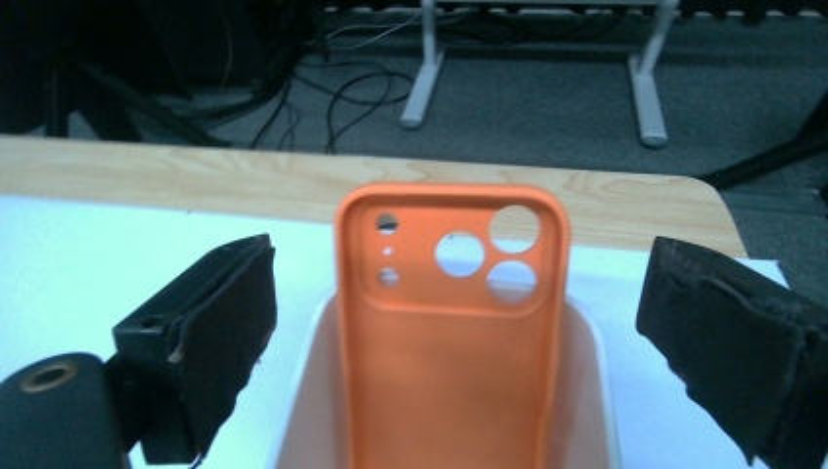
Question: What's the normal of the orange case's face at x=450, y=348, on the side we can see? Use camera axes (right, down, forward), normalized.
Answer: (-0.16, 0.21, -0.96)

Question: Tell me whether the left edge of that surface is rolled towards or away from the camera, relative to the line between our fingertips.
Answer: Away

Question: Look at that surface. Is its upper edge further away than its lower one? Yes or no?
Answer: No

